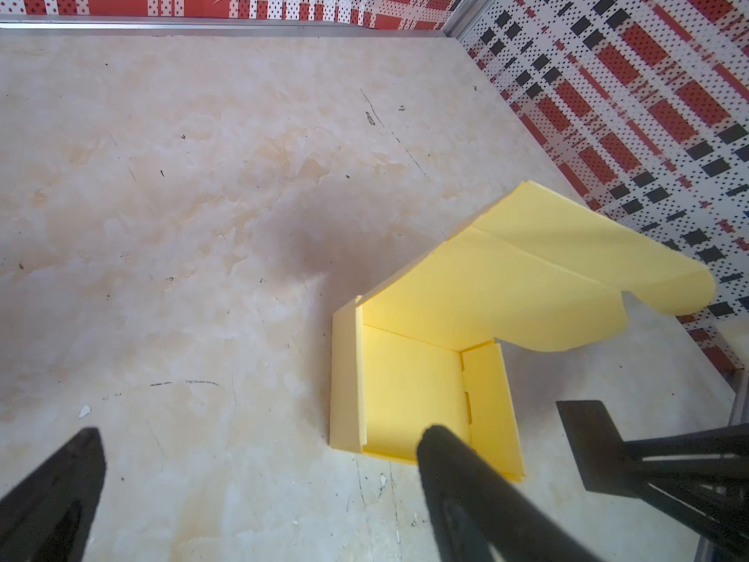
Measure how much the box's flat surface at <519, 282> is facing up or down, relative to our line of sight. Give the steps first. Normal (right, down, forward): x=0.06, y=0.87, z=-0.49
Result: 63° down
